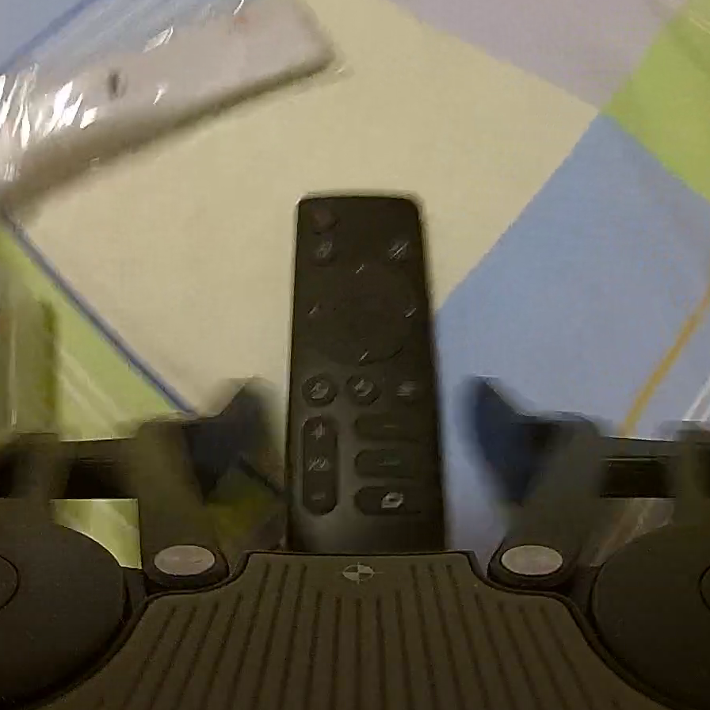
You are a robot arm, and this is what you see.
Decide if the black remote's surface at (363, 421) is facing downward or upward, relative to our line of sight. up
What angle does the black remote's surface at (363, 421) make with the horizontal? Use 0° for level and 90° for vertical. 4 deg
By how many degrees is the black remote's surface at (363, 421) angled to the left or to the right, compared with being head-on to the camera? 1 deg left
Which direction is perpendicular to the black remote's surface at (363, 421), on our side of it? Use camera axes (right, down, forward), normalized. [-0.03, -0.34, -0.94]
